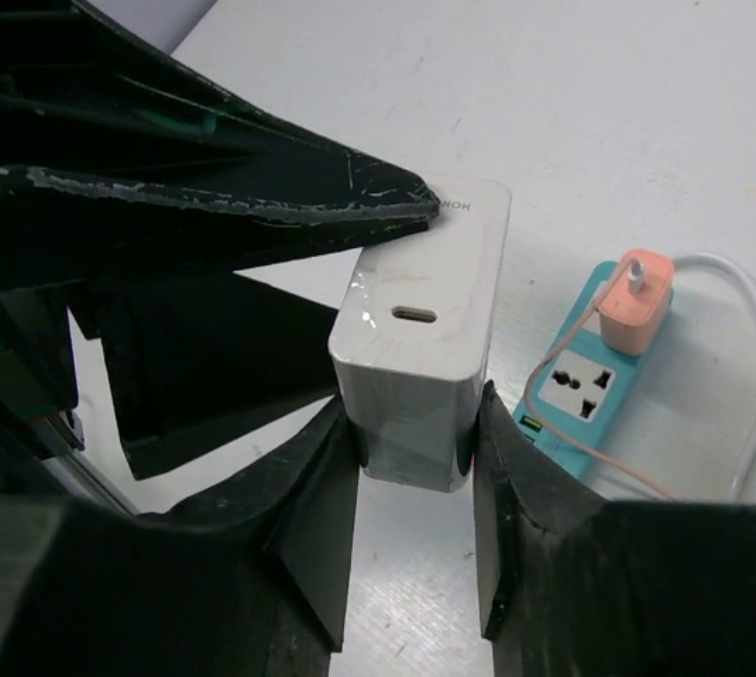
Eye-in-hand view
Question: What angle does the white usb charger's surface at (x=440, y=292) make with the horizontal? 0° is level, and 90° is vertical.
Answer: 19°

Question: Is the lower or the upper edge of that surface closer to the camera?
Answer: The lower edge

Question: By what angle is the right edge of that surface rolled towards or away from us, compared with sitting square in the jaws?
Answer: 0°

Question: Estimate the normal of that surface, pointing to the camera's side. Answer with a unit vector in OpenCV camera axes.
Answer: x=-0.10, y=-0.57, z=-0.82

